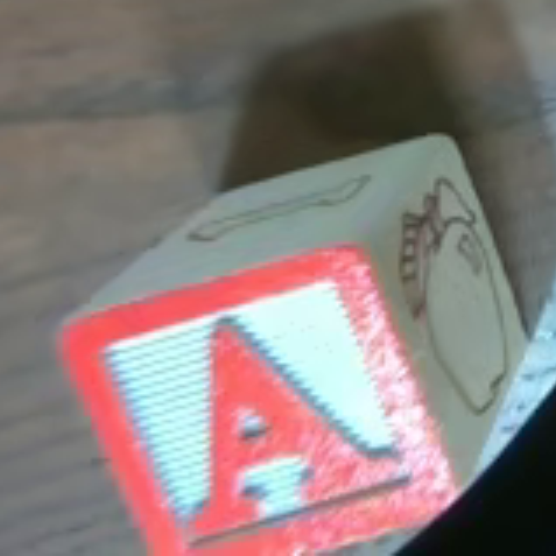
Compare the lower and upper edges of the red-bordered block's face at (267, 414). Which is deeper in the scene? Lower.
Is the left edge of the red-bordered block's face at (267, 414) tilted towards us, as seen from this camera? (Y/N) N
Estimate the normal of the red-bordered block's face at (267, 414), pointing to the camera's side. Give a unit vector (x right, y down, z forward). [-0.36, 0.43, -0.83]
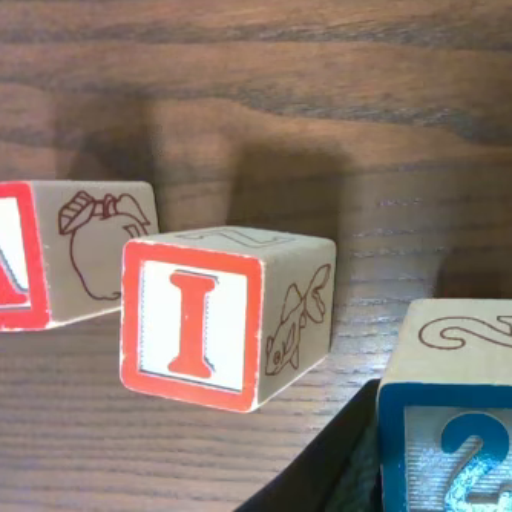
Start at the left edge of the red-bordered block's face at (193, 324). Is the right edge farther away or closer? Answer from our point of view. Closer.
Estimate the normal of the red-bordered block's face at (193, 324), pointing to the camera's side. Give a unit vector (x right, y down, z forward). [-0.54, 0.12, -0.83]
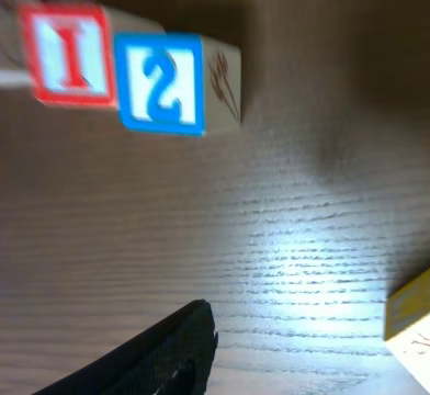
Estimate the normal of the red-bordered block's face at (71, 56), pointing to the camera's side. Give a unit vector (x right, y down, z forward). [-0.43, 0.25, -0.87]
